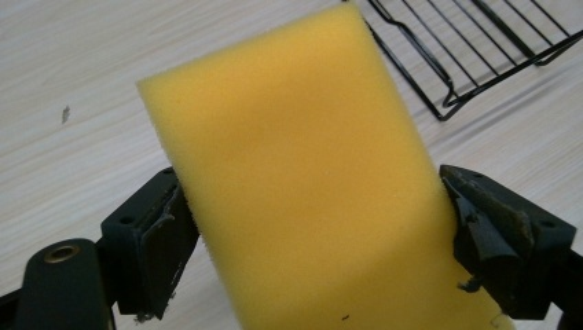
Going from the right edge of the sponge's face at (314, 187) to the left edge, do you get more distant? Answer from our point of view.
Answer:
nope
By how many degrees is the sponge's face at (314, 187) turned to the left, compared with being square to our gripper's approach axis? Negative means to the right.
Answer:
-7
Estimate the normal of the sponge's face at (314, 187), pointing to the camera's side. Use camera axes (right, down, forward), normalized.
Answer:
x=0.11, y=-0.07, z=-0.99
